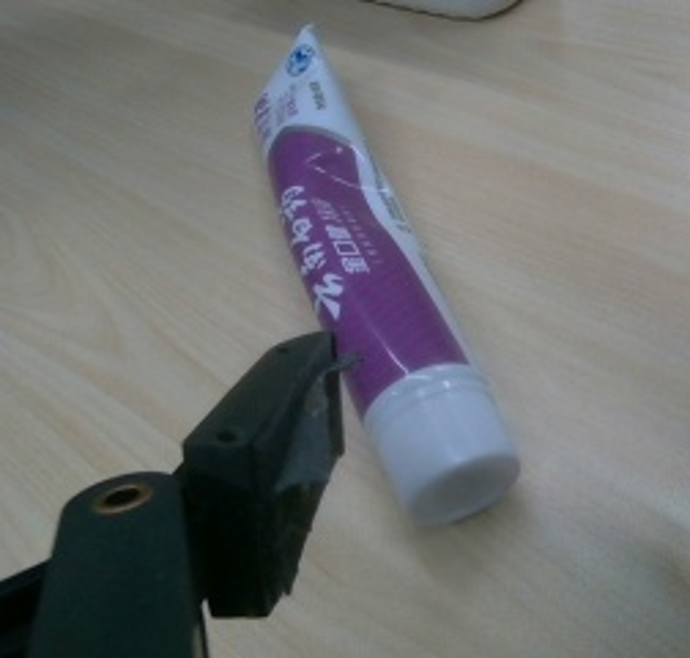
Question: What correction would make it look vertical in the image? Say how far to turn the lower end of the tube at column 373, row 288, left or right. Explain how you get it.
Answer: Ends: lower column 472, row 513; upper column 266, row 40
Result: turn it left by 24 degrees

